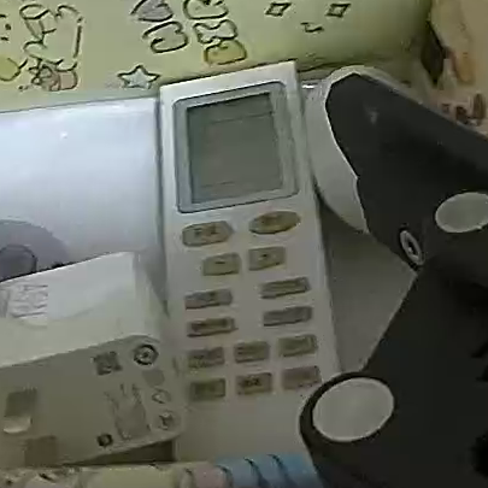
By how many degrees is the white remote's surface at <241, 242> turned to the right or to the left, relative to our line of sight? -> 11 deg to the left
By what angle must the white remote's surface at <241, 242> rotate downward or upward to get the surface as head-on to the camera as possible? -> turn it 25 deg downward
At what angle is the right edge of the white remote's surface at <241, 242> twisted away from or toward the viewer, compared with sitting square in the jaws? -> 14 deg toward the viewer
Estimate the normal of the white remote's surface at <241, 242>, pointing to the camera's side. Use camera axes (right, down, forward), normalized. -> [-0.18, -0.41, -0.89]
